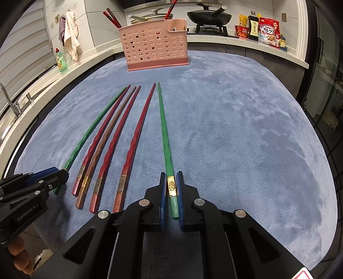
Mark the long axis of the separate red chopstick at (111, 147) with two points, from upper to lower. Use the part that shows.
(140, 85) and (92, 213)

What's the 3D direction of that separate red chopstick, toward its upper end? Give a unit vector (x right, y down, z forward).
[0.05, -0.75, 0.66]

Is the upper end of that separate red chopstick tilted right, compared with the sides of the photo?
Yep

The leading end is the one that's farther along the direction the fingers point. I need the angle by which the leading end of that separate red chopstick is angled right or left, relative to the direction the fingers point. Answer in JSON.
{"direction": "right", "degrees": 3}

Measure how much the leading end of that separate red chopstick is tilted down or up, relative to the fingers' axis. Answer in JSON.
{"direction": "up", "degrees": 36}

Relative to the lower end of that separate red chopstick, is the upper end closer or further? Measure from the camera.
Further

